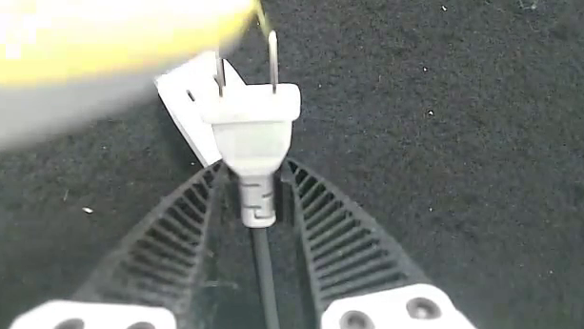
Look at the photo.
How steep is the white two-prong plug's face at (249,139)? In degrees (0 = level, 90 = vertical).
52 degrees
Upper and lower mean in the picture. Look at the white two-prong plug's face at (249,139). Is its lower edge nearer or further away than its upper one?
further away
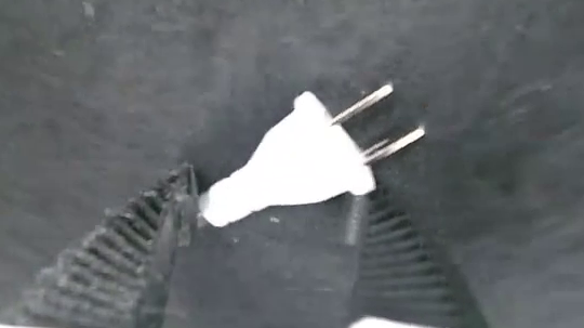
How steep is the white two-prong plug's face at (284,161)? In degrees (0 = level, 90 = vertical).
14 degrees
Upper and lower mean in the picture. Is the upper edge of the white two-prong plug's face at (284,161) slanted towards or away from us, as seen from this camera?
towards
